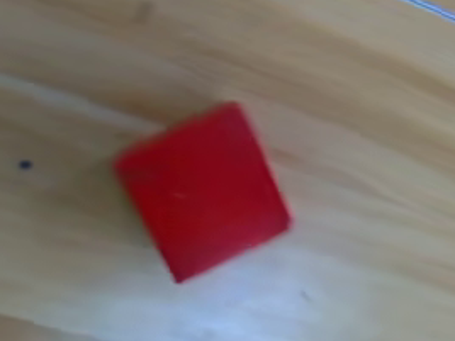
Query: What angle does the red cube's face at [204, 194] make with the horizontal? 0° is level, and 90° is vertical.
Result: 4 degrees
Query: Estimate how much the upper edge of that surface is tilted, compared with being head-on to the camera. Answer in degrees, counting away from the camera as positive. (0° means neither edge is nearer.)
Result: -6
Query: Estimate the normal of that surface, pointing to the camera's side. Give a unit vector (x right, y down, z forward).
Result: [0.09, 0.08, -0.99]
